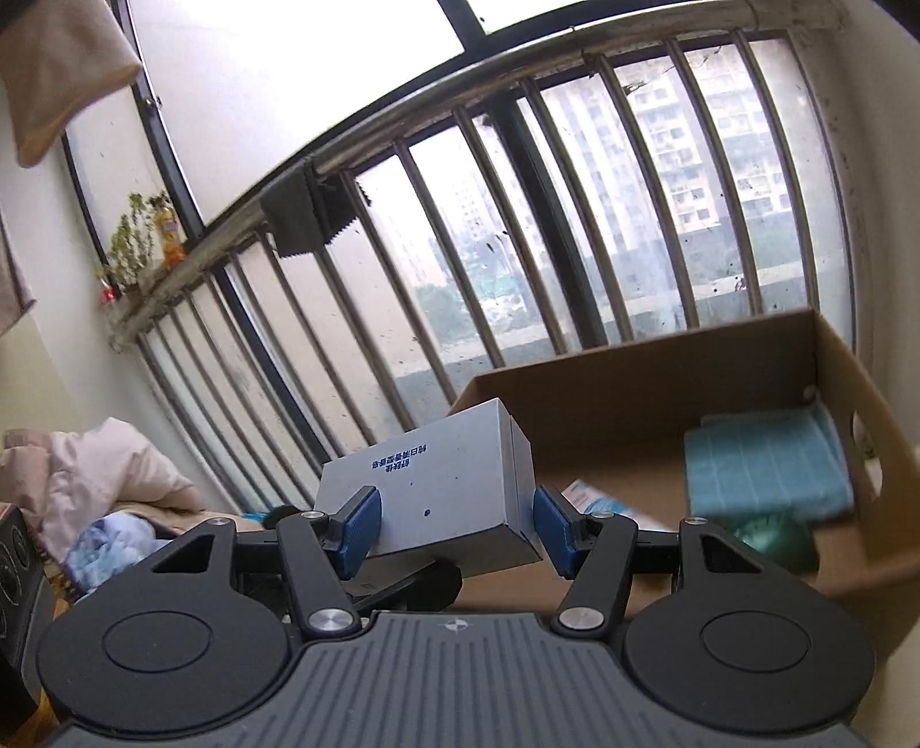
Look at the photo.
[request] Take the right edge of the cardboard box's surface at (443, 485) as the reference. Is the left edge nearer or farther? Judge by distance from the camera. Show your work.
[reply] Normal (right, down, forward): (-0.50, -0.67, -0.55)
Result: farther
